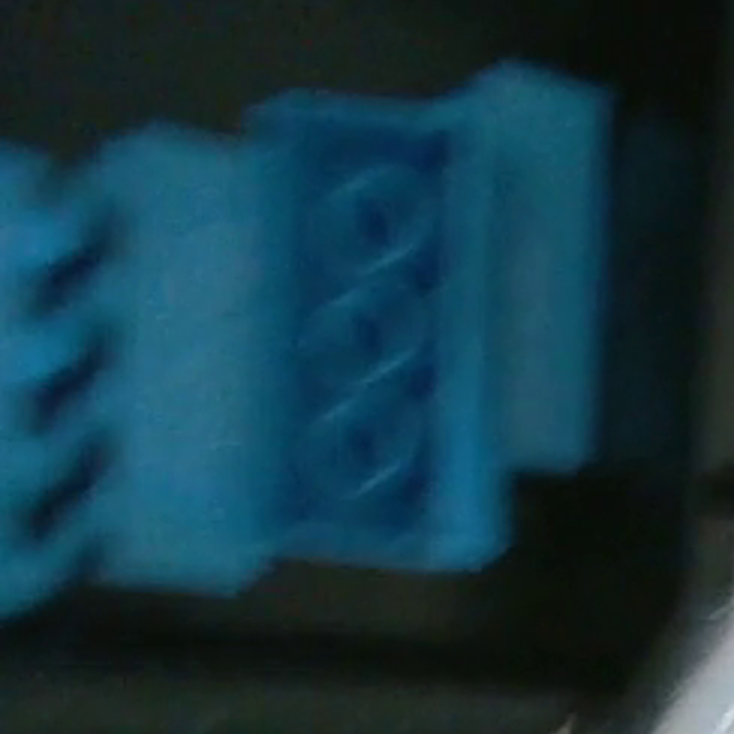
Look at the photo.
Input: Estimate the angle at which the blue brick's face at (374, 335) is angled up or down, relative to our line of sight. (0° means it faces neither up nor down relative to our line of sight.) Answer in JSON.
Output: {"direction": "up", "degrees": 10}
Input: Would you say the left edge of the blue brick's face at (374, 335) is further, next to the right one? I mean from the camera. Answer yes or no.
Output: yes
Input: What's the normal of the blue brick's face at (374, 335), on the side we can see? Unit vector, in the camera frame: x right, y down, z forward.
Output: (-0.36, -0.15, -0.92)
